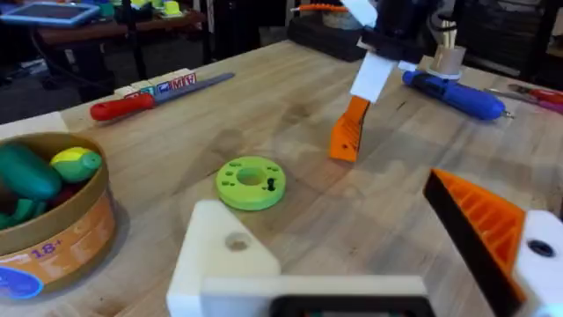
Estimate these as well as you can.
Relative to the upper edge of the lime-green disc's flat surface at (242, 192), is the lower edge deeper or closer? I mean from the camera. closer
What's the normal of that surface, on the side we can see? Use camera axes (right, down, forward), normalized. x=0.05, y=-0.80, z=-0.60
